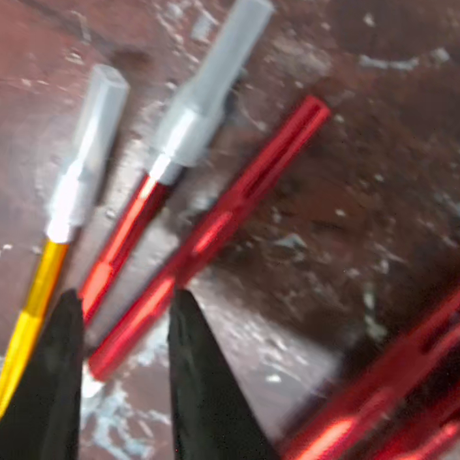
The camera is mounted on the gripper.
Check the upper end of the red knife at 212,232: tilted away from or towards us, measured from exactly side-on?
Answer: Towards.
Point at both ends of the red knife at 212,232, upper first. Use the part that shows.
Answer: 322,101 and 91,374
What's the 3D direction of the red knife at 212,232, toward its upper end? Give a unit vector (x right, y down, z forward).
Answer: (0.61, -0.64, -0.46)
